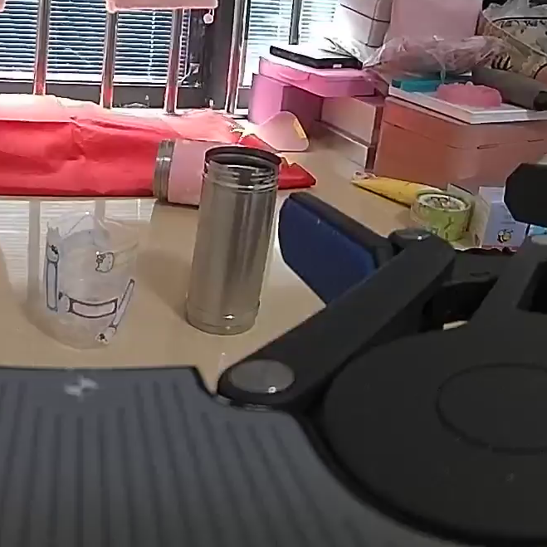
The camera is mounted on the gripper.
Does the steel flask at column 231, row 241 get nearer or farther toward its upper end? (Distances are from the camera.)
nearer

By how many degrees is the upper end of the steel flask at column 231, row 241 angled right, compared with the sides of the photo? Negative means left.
7

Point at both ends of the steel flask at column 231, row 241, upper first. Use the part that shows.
column 242, row 145 and column 218, row 335

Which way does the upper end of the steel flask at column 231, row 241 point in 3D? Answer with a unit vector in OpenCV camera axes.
x=0.12, y=-0.90, z=-0.42

